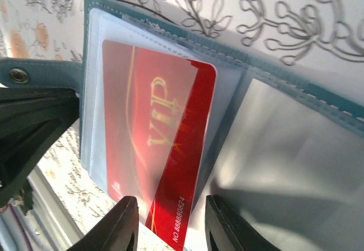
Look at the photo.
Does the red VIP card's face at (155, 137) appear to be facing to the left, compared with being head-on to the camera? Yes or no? Yes.
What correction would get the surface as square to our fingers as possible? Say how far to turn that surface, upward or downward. Turn it down by 5°.
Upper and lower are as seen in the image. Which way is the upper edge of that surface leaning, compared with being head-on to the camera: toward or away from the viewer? Toward.
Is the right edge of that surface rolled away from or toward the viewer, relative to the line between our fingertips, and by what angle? Toward by 36°.
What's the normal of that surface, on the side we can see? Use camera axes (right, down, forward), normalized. (-0.57, 0.28, -0.77)
